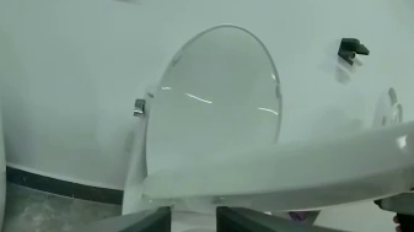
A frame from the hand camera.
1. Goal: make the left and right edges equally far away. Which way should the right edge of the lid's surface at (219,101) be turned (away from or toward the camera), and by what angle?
turn it toward the camera by 23 degrees
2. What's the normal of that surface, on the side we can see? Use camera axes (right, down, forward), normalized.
[0.33, 0.09, -0.94]
